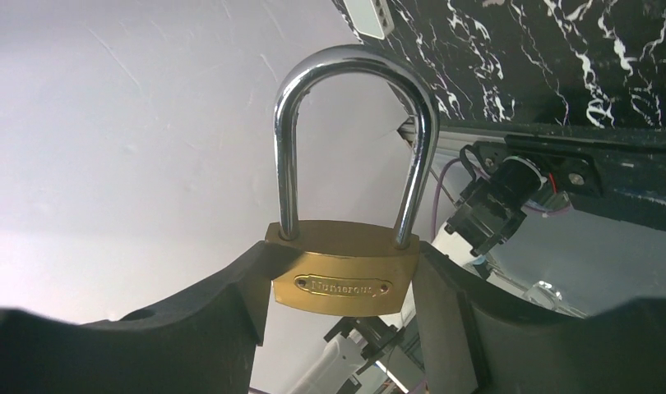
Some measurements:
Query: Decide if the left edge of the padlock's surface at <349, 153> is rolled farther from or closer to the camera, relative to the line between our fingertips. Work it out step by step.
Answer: Normal (right, down, forward): (0.36, 0.24, -0.90)
Line between the fingertips: (1.00, -0.01, -0.03)
Result: closer
